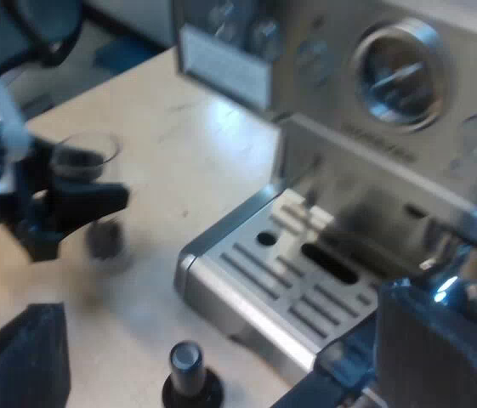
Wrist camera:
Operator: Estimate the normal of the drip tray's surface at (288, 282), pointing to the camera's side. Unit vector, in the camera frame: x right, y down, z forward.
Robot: (-0.02, -0.69, -0.73)
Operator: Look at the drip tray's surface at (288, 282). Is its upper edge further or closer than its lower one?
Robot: Further
